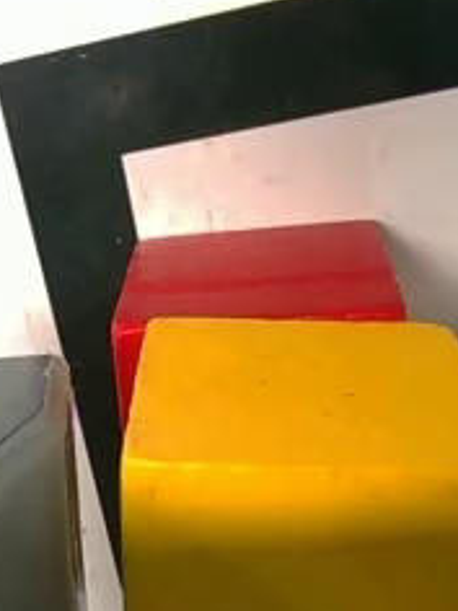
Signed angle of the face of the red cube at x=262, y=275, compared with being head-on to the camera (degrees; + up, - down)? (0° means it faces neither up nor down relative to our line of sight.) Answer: 70
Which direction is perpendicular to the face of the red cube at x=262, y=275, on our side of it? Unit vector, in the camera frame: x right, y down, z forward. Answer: [-0.06, -0.93, -0.37]
